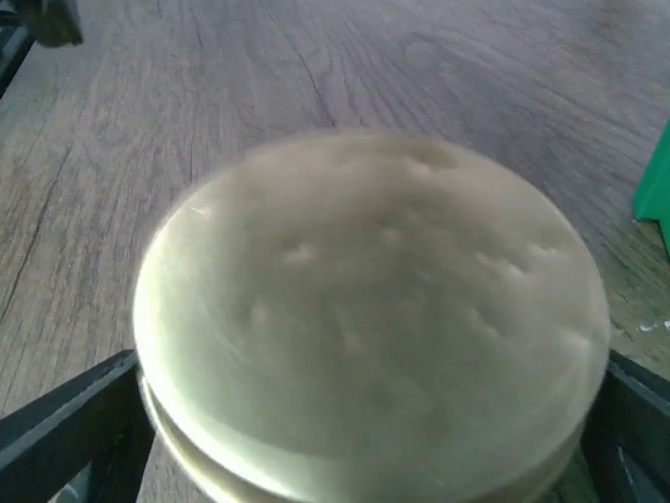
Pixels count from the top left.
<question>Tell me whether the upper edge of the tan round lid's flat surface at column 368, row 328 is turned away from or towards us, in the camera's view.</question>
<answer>Away from us</answer>
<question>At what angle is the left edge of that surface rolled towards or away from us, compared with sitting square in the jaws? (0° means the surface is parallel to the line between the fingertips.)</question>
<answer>1 deg towards us</answer>
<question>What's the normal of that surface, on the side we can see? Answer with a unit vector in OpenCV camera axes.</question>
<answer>[-0.02, -0.67, -0.75]</answer>
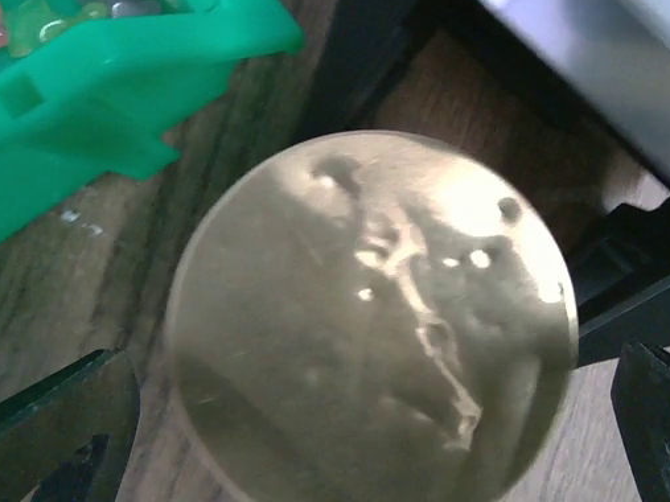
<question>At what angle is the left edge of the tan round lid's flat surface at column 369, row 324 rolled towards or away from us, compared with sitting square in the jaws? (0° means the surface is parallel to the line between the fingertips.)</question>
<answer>5 deg towards us</answer>
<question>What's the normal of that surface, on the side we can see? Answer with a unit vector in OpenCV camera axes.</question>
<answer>[0.02, -0.01, -1.00]</answer>
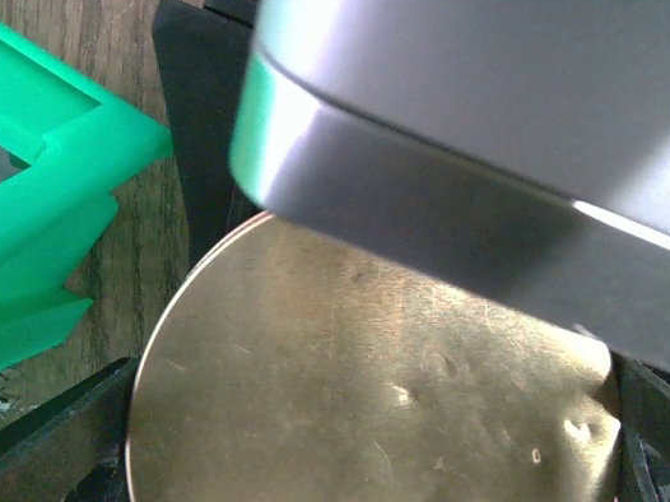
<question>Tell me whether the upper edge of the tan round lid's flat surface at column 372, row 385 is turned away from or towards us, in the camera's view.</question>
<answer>Towards us</answer>
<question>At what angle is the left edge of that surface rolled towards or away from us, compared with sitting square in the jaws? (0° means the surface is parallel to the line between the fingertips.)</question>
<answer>4 deg towards us</answer>
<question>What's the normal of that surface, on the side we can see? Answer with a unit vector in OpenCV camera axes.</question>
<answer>[-0.01, 0.08, -1.00]</answer>
